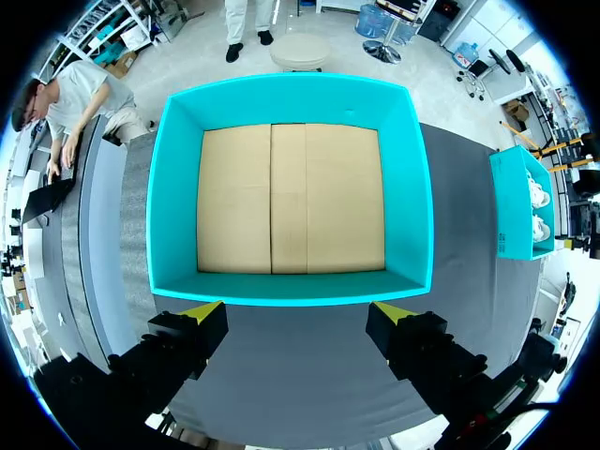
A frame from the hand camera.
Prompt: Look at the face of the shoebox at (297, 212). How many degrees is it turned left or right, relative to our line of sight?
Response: 0 degrees

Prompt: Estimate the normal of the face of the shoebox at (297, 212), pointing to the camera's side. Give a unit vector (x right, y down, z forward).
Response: [0.02, -0.03, -1.00]

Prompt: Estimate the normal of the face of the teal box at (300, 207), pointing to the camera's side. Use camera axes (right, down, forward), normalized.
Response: [0.02, -0.02, -1.00]

